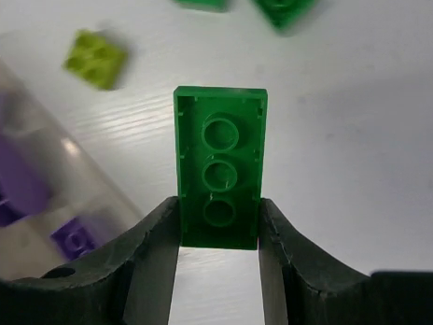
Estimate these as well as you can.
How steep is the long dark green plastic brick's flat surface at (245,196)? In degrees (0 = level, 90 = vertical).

15°

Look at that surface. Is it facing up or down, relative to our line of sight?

down

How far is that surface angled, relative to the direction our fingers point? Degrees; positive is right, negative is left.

-2

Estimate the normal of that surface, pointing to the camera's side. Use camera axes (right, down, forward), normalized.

x=-0.08, y=0.39, z=-0.92

